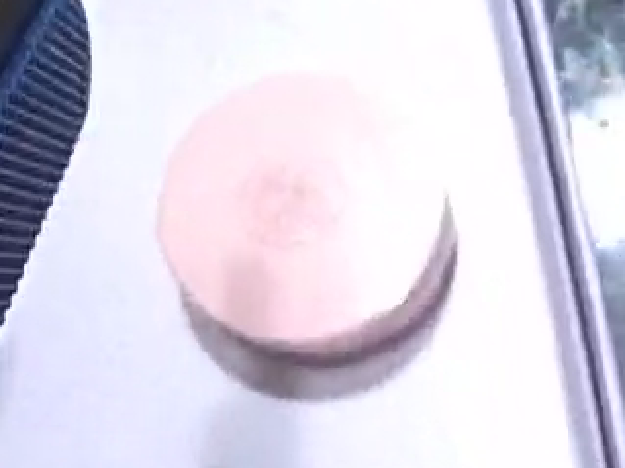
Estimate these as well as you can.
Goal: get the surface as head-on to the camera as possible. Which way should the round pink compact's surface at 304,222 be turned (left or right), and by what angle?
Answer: Turn it right by 15 deg
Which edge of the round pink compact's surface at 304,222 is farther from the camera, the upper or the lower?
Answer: Upper
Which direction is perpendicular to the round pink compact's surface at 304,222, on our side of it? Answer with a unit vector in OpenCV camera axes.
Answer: (-0.25, -0.21, -0.94)
